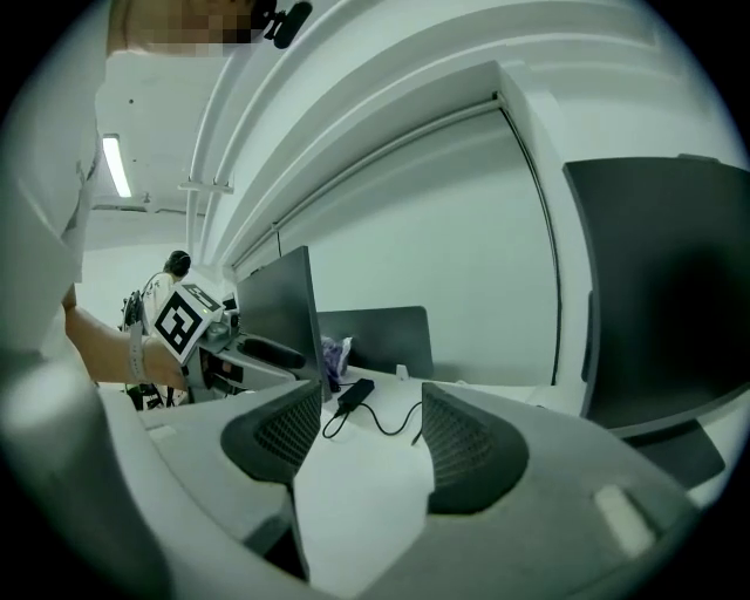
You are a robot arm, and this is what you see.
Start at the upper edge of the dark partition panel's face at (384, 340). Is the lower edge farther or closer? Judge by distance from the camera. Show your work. Normal (right, down, forward): x=-0.51, y=0.17, z=-0.84
Result: Farther.
